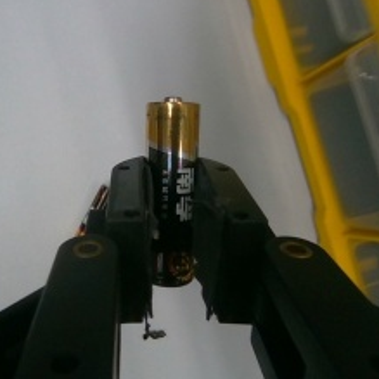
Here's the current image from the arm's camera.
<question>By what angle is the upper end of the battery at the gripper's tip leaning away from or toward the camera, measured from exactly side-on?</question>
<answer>4° toward</answer>
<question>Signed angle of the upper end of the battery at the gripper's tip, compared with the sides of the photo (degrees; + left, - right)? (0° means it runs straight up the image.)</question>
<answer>0</answer>
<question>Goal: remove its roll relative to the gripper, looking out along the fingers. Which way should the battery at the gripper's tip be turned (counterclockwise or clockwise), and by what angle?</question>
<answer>turn it 1° clockwise</answer>
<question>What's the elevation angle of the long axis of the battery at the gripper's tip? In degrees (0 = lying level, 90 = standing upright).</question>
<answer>7°</answer>
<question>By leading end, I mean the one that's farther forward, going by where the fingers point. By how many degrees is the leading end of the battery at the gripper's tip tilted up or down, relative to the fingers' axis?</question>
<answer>73° up</answer>
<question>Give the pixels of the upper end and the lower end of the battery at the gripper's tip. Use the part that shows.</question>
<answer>column 174, row 97 and column 174, row 286</answer>
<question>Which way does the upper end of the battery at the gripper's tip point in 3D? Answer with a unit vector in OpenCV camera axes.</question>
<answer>x=0.00, y=-1.00, z=-0.07</answer>
